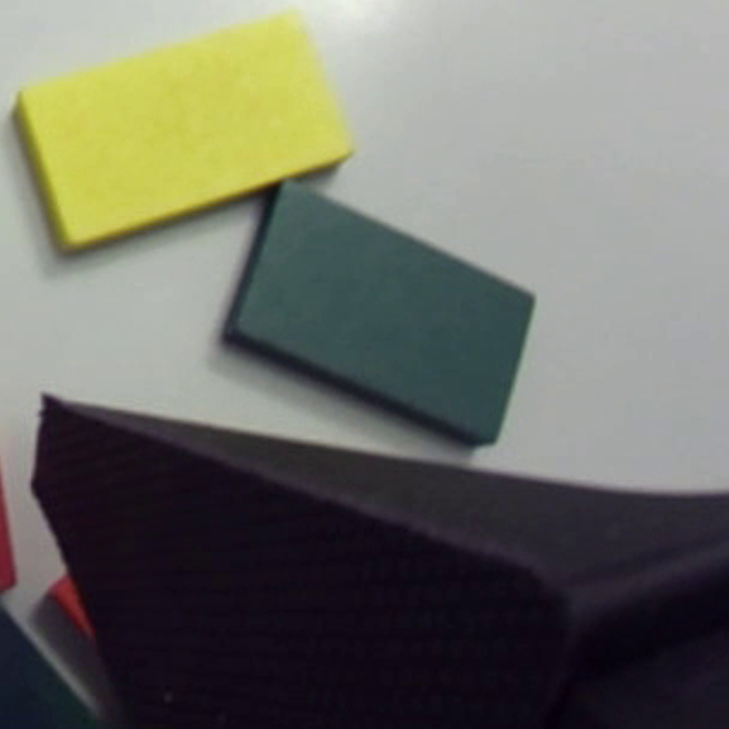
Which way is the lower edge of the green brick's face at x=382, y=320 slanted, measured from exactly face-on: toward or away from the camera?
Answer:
toward the camera
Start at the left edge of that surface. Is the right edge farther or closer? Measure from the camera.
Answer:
farther
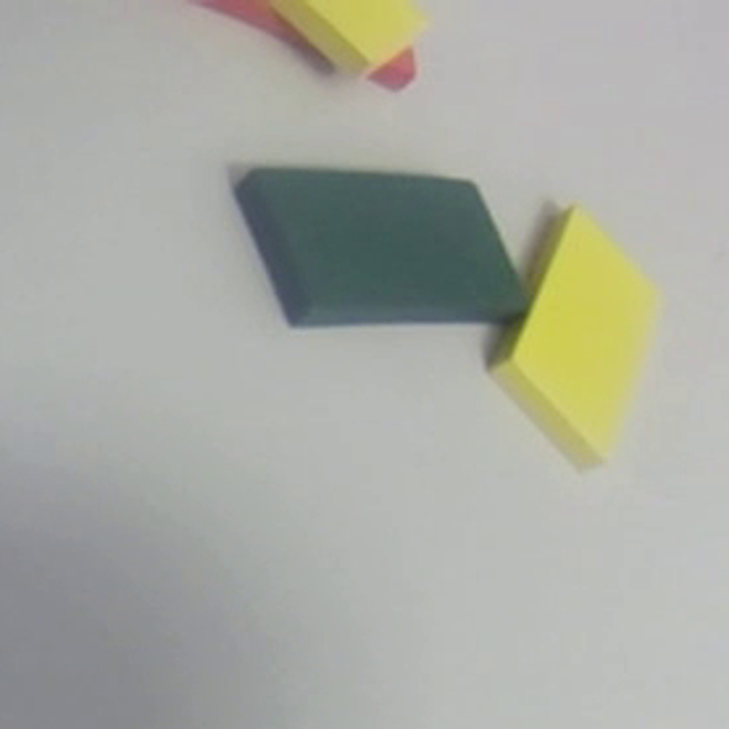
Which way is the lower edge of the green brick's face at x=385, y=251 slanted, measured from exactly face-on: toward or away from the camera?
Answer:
toward the camera
